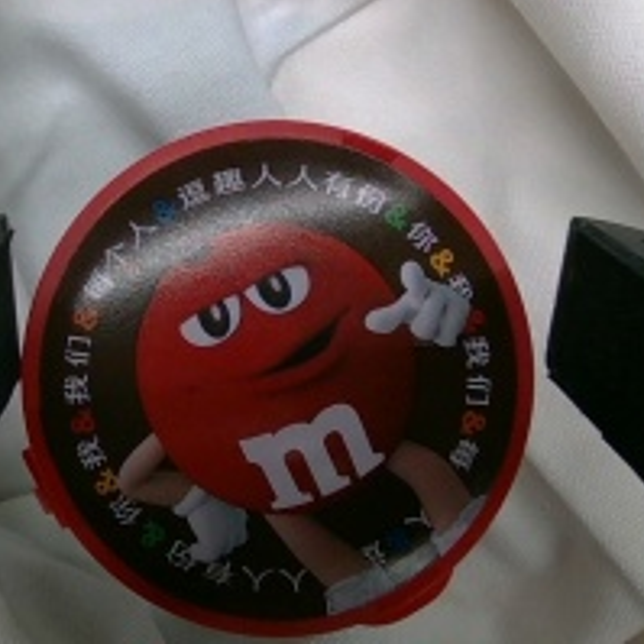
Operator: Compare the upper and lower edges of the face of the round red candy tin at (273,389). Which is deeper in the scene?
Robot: Lower.
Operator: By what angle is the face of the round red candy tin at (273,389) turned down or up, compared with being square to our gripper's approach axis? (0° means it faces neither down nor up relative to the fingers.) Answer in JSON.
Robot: {"direction": "up", "degrees": 18}
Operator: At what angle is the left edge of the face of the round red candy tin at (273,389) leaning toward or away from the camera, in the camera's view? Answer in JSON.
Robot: {"direction": "toward", "degrees": 4}
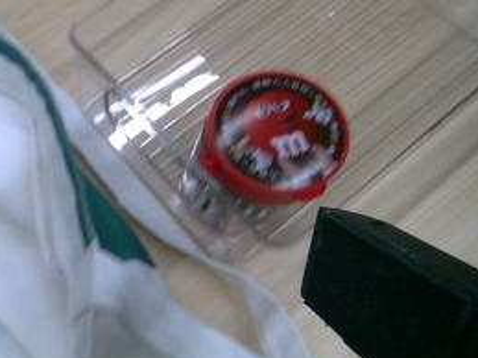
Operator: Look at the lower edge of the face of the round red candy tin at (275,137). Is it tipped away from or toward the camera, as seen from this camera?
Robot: Toward.
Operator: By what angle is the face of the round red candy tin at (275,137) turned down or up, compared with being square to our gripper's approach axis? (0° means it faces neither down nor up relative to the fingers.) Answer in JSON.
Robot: {"direction": "up", "degrees": 35}
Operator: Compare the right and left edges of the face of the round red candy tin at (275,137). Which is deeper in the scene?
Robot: Right.
